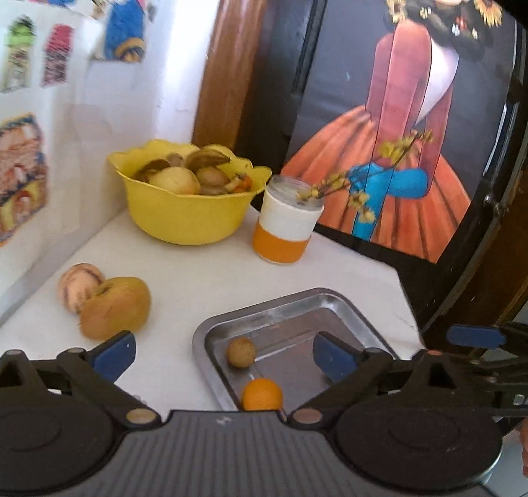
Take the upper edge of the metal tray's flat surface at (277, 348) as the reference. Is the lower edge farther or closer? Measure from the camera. closer
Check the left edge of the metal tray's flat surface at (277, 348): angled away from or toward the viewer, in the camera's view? toward the viewer
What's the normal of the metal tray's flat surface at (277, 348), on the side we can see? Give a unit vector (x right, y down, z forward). (0.26, -0.80, -0.55)
